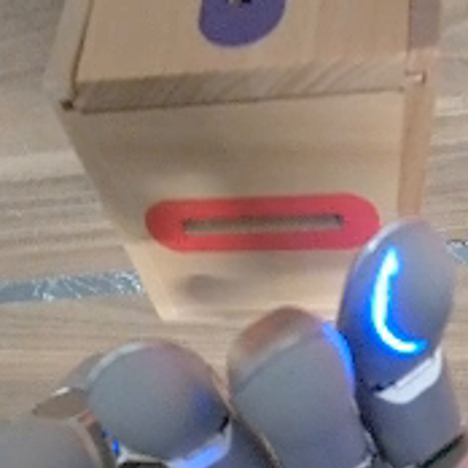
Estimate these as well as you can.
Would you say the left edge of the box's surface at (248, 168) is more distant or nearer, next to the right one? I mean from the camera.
more distant
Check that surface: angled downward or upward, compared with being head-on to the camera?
downward
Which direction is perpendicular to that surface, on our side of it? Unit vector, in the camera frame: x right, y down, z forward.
x=-0.17, y=0.74, z=-0.65
